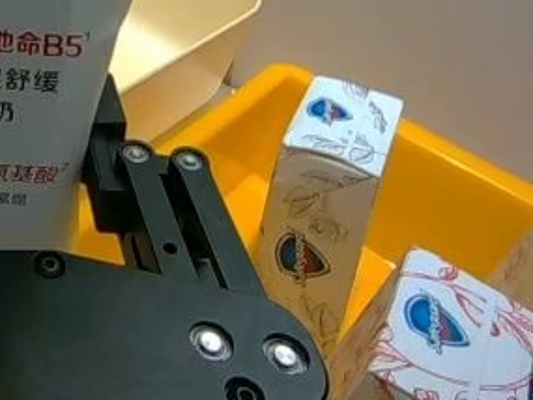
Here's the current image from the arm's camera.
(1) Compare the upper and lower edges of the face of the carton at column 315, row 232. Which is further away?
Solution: The lower edge
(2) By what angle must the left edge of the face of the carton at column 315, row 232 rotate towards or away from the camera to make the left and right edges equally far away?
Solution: Turn it towards the camera by 15 degrees
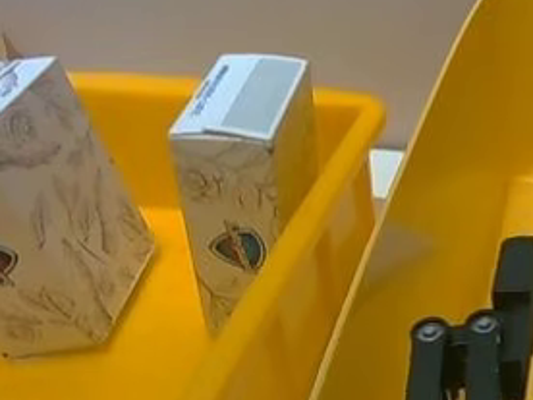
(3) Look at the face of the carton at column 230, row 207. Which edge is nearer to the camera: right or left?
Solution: The right edge
